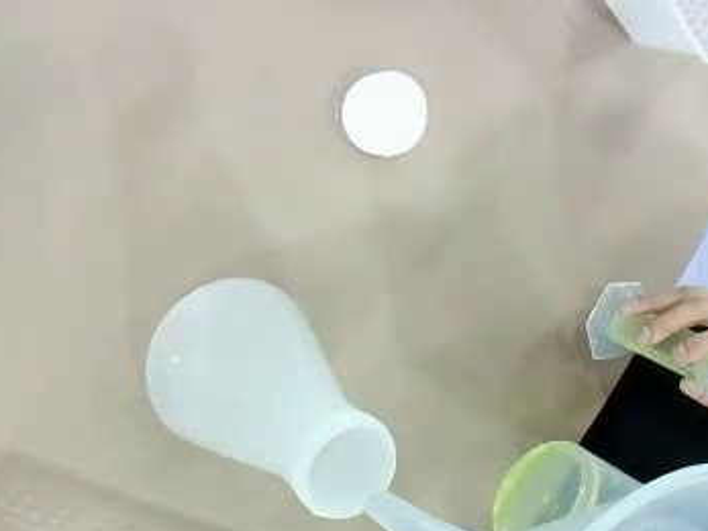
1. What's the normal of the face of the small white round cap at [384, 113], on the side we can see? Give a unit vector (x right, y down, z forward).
x=0.41, y=0.24, z=-0.88
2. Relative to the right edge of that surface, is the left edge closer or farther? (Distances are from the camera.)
Closer
